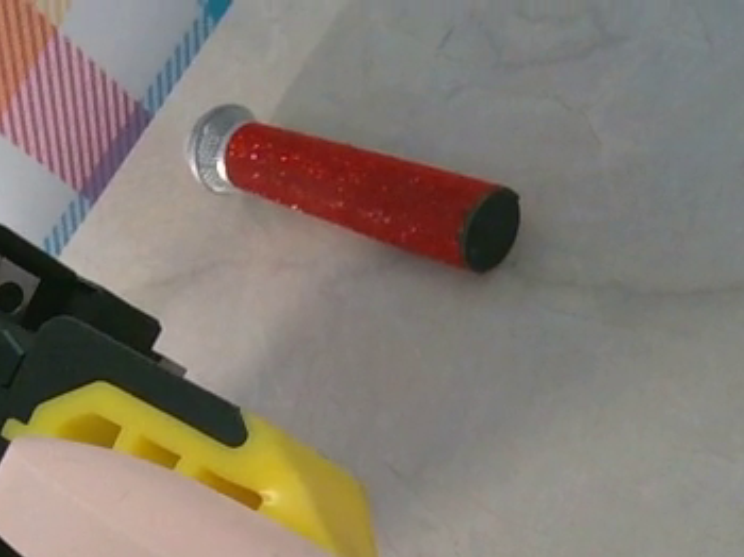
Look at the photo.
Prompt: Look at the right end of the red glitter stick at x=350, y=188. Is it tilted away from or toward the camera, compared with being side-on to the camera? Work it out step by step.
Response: Ends: right x=515, y=239; left x=187, y=138
Axis, left to right (right, down, forward): x=0.70, y=0.29, z=-0.66
Result: toward

